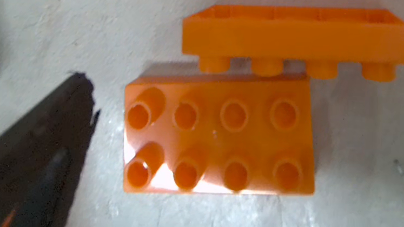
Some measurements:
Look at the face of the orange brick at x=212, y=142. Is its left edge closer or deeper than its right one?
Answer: deeper
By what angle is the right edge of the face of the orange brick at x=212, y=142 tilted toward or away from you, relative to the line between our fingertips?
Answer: toward me by 9°
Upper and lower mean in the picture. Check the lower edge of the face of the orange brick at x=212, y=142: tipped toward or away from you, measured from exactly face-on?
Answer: away from me
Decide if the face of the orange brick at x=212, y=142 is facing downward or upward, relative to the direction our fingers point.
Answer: upward
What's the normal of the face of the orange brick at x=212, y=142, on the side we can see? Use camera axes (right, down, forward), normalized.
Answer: (-0.32, 0.28, -0.90)
